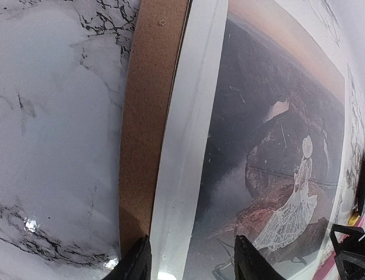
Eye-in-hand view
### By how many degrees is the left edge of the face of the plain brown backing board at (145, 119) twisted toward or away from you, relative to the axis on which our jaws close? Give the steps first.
Normal (right, down, forward): x=0.44, y=0.05, z=-0.90
Line between the fingertips: x=1.00, y=-0.02, z=-0.05
Result: Toward me by 29°

